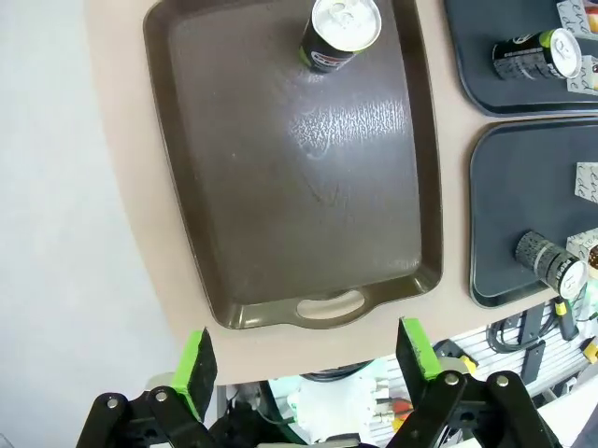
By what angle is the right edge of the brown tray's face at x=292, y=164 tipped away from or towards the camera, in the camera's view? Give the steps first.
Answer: Normal (right, down, forward): [0.06, 0.32, -0.95]
Result: Away from the camera by 2°
